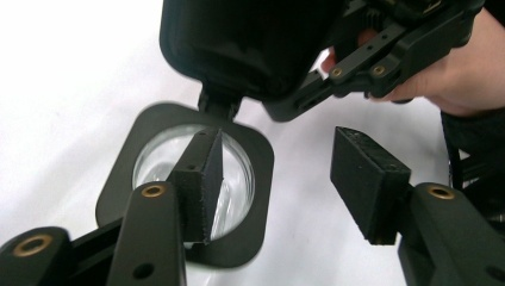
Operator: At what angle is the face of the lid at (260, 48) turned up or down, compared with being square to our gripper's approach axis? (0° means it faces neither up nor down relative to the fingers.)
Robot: 28° down.
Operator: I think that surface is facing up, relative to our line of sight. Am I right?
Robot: No.
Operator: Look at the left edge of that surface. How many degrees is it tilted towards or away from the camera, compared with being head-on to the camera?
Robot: 7° away.
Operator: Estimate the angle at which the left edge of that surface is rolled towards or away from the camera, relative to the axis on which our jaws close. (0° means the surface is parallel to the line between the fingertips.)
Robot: 7° away.
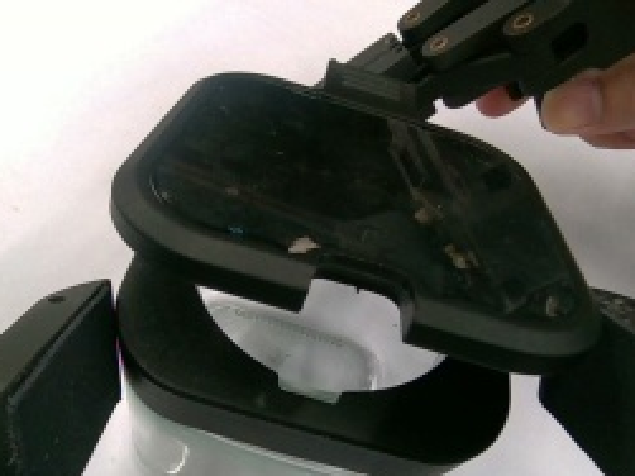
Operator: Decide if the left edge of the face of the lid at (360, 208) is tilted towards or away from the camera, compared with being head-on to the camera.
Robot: Towards.
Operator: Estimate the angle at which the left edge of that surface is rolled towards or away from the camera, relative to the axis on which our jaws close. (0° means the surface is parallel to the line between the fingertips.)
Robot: 9° towards.
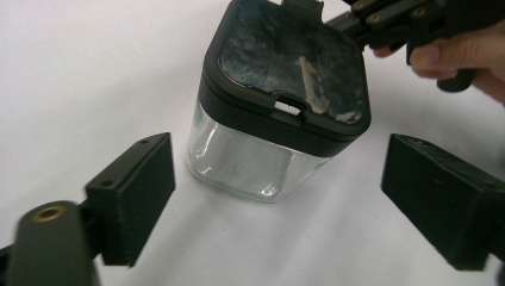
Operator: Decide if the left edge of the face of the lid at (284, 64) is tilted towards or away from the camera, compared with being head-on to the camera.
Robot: Towards.
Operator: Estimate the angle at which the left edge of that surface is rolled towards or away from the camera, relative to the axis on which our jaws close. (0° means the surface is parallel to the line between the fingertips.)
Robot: 17° towards.
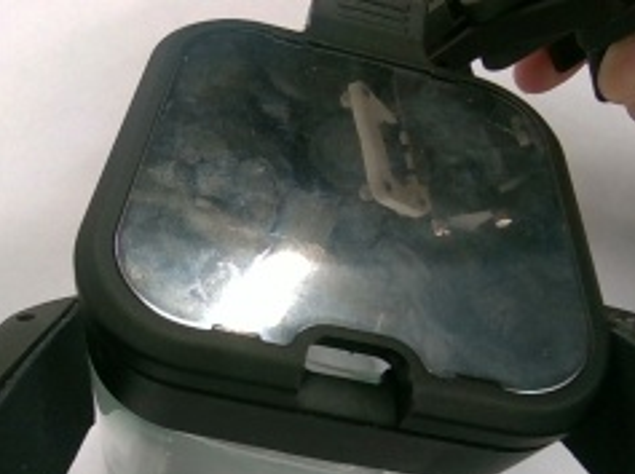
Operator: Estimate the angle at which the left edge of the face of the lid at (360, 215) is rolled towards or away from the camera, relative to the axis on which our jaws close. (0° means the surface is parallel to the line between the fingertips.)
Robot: 8° towards.
